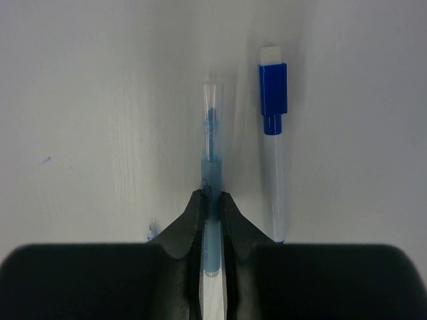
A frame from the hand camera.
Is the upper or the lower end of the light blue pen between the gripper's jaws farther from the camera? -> Lower.
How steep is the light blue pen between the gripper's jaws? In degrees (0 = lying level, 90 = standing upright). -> 12 deg.
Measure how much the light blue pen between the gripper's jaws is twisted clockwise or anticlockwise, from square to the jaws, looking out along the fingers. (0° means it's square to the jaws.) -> 1 deg clockwise.
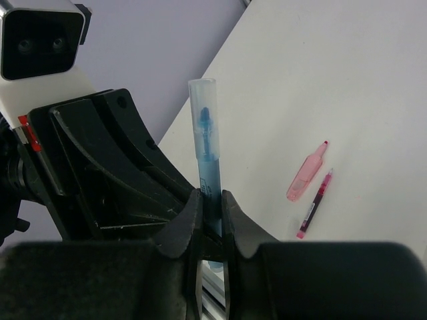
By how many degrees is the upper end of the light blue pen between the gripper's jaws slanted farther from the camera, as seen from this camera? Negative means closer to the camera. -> -22
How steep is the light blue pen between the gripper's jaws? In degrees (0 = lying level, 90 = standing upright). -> 45 deg.
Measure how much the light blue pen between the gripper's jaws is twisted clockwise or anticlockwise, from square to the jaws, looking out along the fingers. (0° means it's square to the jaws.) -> 4 deg anticlockwise.
